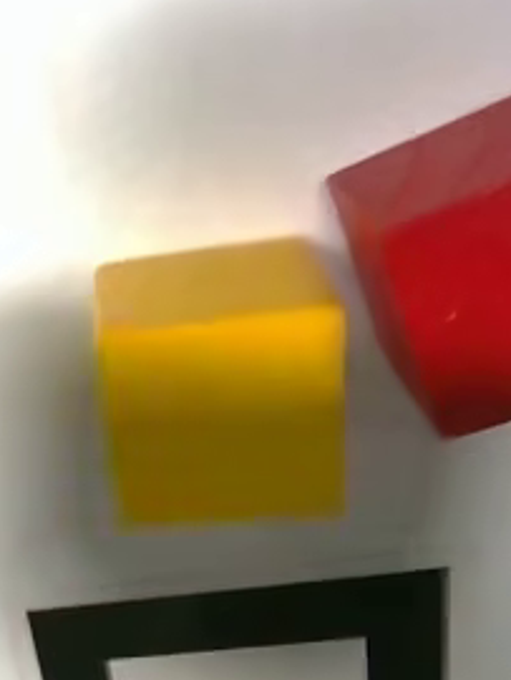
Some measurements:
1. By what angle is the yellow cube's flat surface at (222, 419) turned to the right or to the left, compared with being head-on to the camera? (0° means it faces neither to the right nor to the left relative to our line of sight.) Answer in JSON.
{"direction": "right", "degrees": 7}
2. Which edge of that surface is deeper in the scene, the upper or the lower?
lower
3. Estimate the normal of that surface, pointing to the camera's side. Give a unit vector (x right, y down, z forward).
[0.14, 0.31, -0.94]
